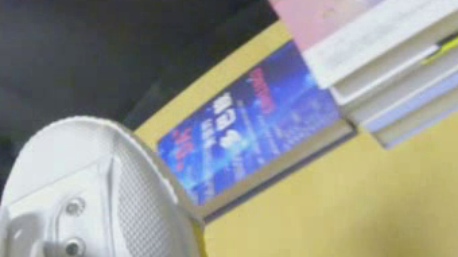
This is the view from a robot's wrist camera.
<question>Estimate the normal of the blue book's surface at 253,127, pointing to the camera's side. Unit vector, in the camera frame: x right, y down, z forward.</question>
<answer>x=-0.67, y=-0.49, z=-0.55</answer>
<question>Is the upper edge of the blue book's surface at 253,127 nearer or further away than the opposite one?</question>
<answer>Further away.</answer>
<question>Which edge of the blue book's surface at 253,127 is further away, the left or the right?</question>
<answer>Left.</answer>
